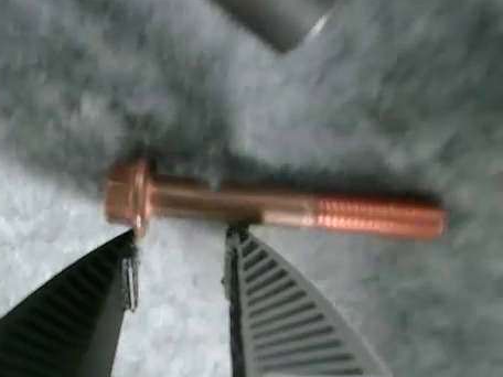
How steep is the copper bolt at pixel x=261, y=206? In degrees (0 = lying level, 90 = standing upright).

1°

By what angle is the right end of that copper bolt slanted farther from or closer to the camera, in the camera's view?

farther by 2°

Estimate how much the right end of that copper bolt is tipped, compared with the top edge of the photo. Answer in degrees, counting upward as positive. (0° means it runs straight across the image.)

-5

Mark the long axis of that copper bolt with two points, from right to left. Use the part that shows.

x=446, y=222 and x=104, y=193

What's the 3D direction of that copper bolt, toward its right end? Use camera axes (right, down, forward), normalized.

x=1.00, y=0.08, z=0.01

